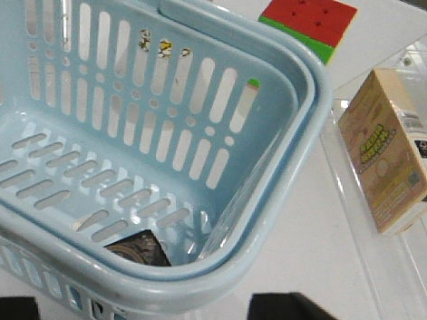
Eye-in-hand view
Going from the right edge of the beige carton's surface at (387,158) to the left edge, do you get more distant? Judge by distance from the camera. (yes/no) Yes
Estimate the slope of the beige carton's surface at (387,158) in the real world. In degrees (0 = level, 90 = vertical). 90 deg
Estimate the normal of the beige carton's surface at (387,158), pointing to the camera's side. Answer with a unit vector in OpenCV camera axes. [-0.96, -0.05, -0.27]
